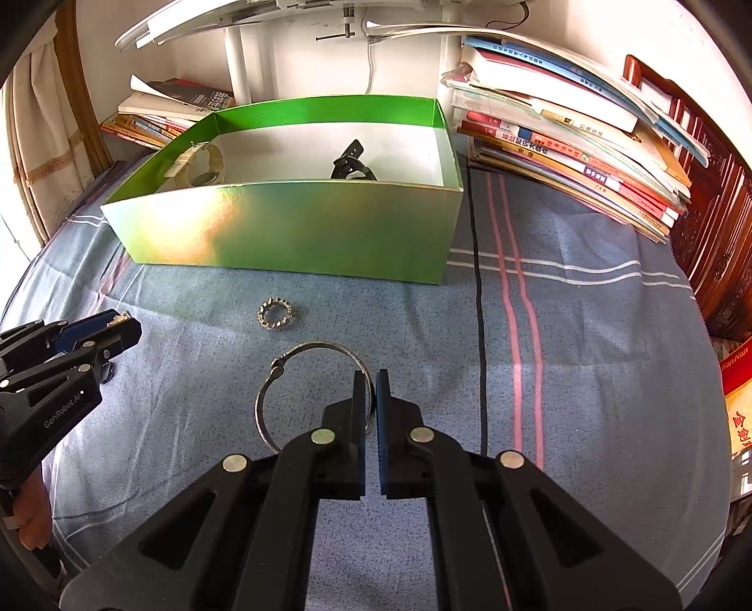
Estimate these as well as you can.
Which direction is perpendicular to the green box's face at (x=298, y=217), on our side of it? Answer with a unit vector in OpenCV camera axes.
(-0.11, 0.82, -0.57)

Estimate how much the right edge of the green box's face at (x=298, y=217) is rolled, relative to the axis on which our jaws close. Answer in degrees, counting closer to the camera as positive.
7

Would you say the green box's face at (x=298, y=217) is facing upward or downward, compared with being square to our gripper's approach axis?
down

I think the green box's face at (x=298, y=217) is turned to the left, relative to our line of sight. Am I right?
yes

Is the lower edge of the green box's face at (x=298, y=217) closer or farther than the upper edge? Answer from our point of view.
farther

